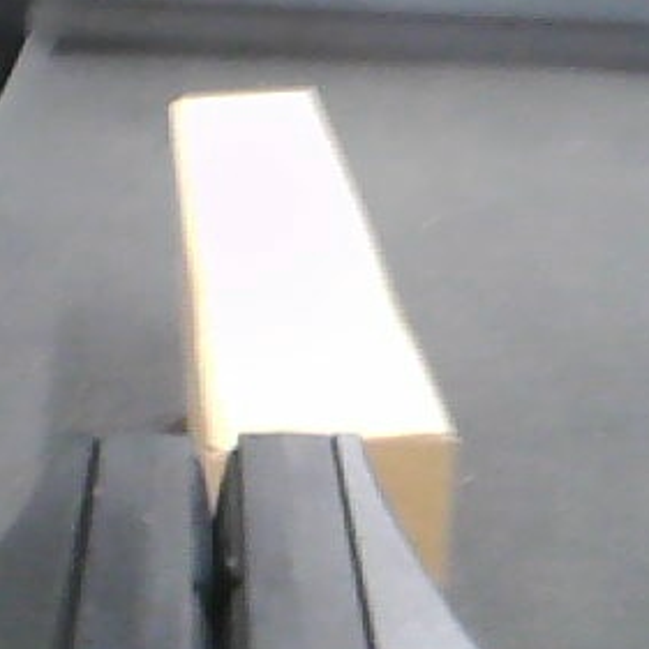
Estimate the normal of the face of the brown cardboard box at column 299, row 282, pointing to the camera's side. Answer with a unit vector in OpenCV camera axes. x=0.07, y=-0.85, z=-0.51
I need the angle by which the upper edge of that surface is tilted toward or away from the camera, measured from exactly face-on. away by 61 degrees
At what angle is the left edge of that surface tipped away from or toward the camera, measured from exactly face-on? toward by 7 degrees
